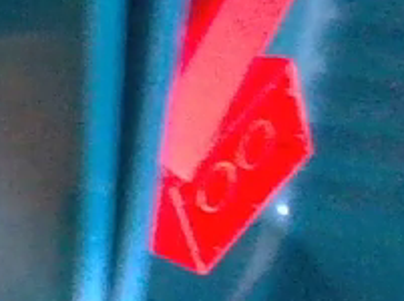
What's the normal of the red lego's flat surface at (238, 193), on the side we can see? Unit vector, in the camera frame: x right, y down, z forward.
(0.75, 0.21, -0.62)
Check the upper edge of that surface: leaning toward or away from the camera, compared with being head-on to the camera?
Toward
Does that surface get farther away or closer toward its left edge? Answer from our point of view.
Closer
